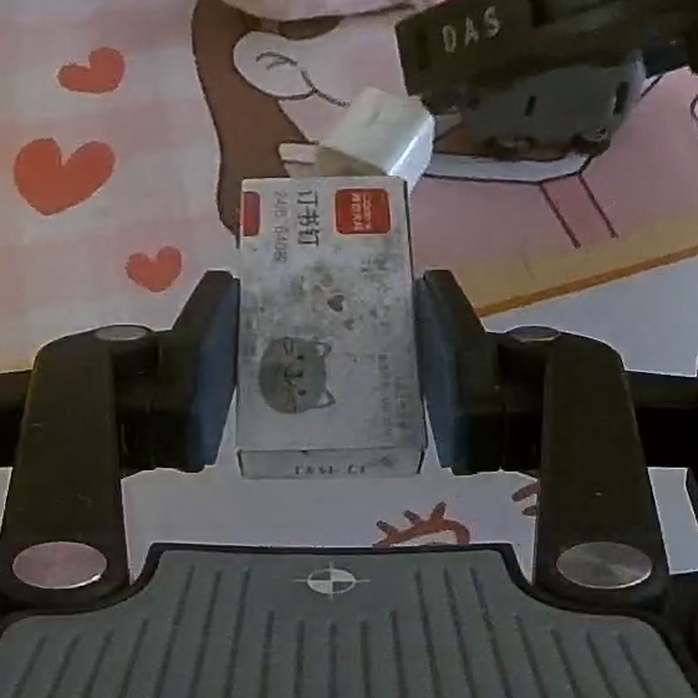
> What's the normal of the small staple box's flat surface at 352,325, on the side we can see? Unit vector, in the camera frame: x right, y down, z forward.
[0.00, -0.28, -0.96]
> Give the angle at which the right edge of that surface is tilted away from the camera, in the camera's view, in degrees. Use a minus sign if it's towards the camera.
0
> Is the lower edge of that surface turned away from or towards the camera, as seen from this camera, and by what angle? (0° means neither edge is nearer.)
18° towards
